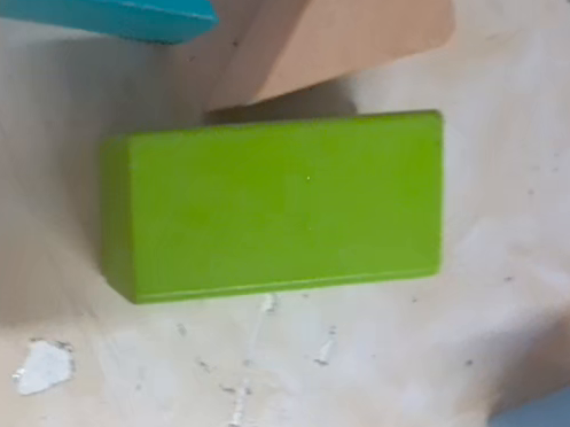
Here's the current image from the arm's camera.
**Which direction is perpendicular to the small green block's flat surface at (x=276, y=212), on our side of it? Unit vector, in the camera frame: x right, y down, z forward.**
(0.42, 0.09, -0.91)

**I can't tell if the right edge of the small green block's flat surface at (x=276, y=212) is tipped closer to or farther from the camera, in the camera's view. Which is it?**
farther

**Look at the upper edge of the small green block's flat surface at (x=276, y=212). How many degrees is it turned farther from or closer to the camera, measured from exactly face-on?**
5 degrees closer

